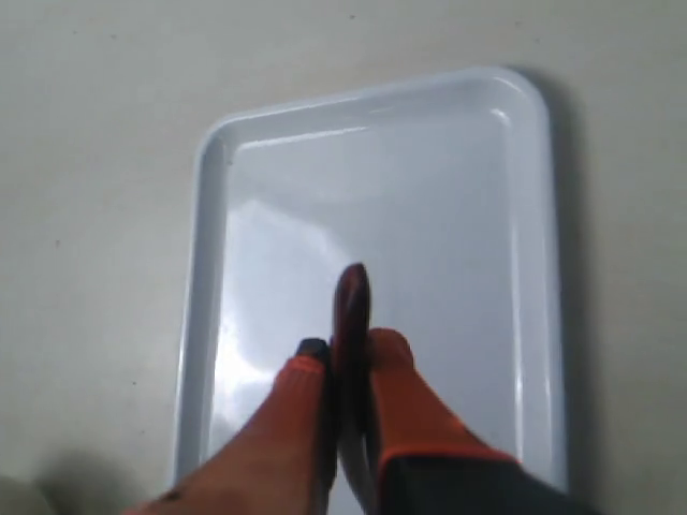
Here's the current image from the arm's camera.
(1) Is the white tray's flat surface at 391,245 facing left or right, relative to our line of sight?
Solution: Left
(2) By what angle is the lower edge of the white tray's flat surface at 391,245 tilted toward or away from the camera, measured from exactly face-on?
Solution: 8 degrees toward
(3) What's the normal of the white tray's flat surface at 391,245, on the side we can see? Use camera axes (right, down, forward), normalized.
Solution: [-0.48, -0.10, -0.87]
